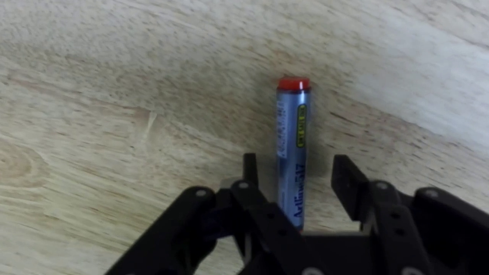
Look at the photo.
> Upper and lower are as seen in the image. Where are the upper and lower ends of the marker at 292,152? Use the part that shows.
292,76 and 291,229
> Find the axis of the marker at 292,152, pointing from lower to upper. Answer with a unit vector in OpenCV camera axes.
x=-0.05, y=-0.95, z=-0.31
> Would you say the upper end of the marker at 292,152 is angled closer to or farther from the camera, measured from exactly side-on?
Closer to the camera.
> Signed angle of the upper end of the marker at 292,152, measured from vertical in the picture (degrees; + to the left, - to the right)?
0
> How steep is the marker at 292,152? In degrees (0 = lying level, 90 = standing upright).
1 degree.
